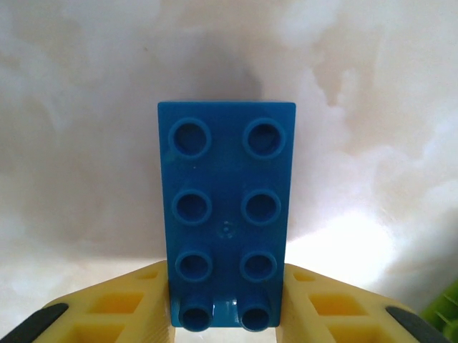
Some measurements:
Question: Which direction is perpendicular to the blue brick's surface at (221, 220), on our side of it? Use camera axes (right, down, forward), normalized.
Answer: [-0.02, 0.23, -0.97]

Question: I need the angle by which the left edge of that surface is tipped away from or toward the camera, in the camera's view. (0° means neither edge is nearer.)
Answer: away by 3°

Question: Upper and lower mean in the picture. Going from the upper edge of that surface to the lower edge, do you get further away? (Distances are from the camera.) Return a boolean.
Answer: true

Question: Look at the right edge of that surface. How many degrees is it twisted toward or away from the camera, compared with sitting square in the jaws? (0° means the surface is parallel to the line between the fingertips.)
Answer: toward by 2°

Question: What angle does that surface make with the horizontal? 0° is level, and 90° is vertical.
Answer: 8°

